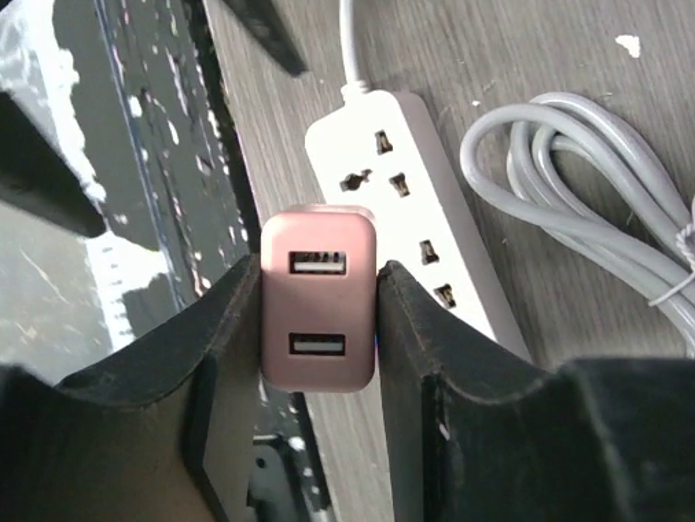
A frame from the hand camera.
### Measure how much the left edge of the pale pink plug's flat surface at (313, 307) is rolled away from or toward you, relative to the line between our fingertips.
4° away from me

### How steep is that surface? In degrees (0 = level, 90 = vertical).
25°

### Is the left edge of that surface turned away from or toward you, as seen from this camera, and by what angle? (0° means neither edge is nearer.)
5° away from me

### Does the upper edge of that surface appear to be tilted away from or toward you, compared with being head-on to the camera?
toward me

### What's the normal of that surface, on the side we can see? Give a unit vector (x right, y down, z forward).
x=-0.03, y=0.14, z=-0.99

